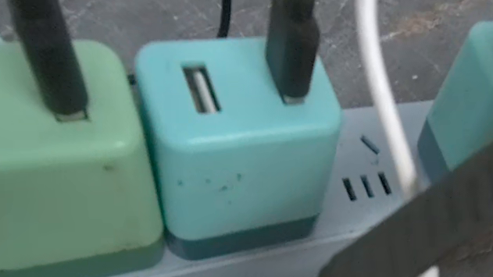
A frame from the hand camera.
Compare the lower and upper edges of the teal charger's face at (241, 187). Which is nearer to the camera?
upper

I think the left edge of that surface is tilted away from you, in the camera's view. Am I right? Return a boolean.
false

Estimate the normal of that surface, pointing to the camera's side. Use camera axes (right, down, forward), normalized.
(0.27, 0.74, -0.62)

